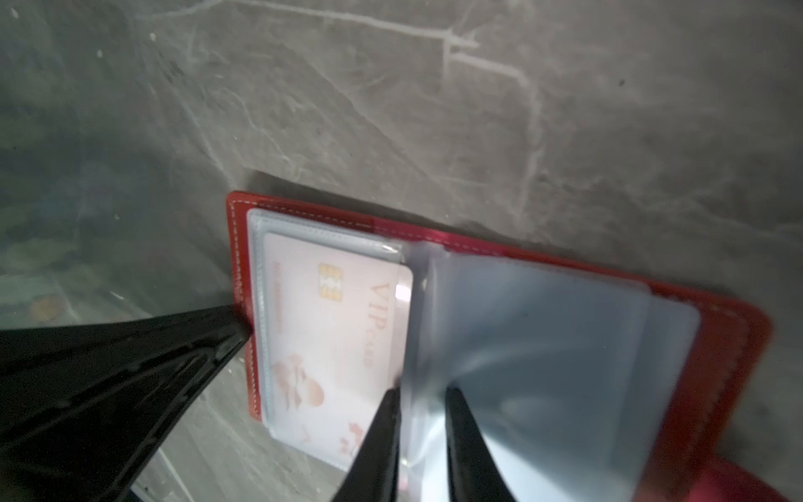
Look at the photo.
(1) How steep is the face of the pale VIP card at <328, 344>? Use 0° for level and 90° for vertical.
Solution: 2°
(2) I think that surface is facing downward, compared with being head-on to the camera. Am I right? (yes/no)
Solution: yes
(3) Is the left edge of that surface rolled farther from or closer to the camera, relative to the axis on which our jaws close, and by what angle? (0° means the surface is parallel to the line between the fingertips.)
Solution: farther from the camera by 19°
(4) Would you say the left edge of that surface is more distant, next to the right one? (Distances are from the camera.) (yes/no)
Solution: yes
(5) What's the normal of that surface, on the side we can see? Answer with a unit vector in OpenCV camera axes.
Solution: [-0.38, 0.25, -0.89]
